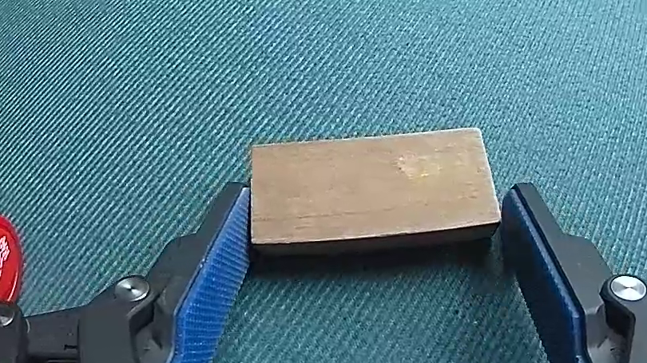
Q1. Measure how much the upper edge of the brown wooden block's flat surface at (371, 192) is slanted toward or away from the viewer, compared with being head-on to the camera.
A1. 25 degrees away from the viewer

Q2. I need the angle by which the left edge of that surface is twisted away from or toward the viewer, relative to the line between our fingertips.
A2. 1 degree away from the viewer

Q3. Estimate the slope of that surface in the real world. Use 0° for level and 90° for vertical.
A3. 2 degrees

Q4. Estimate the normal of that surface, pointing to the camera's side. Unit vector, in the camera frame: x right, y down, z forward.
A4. [-0.11, -0.45, -0.89]

